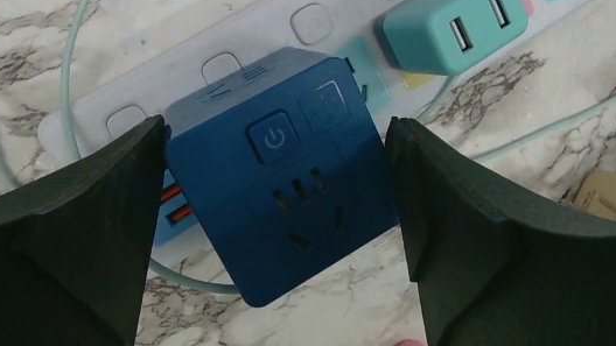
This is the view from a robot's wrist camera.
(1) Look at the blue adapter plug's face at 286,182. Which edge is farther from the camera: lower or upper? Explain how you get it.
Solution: Normal (right, down, forward): [0.27, 0.24, -0.93]
Result: The lower edge
